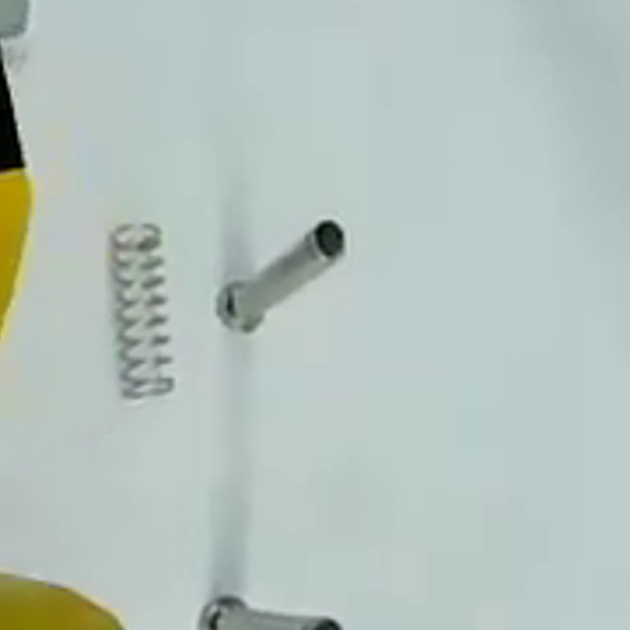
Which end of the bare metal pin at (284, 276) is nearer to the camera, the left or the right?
Right.
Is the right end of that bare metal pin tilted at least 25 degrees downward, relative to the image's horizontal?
No.
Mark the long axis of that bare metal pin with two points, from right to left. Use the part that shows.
(342, 231) and (224, 320)
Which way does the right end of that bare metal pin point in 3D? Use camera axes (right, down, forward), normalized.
x=0.52, y=-0.29, z=-0.80
